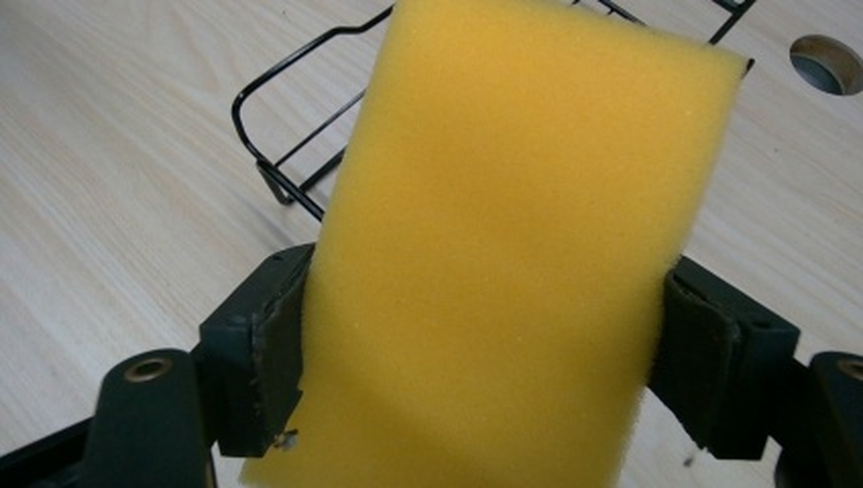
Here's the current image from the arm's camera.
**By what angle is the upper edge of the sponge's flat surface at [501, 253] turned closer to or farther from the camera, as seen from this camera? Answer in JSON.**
{"direction": "closer", "degrees": 4}

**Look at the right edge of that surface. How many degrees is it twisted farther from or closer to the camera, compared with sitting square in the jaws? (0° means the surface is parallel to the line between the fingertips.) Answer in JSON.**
{"direction": "closer", "degrees": 3}

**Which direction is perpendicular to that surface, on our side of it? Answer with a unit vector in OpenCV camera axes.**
x=-0.05, y=0.05, z=-1.00

